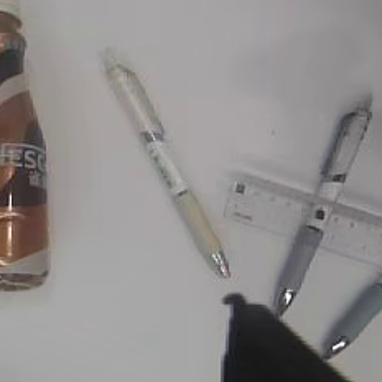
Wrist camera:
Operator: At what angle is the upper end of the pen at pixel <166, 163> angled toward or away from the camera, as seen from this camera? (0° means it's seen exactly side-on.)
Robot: 3 degrees away
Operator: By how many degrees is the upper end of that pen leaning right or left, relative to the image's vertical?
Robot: 27 degrees left
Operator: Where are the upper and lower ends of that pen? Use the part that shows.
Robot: <108, 50> and <226, 278>
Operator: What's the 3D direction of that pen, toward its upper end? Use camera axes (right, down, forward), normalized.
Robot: (-0.45, -0.89, 0.00)
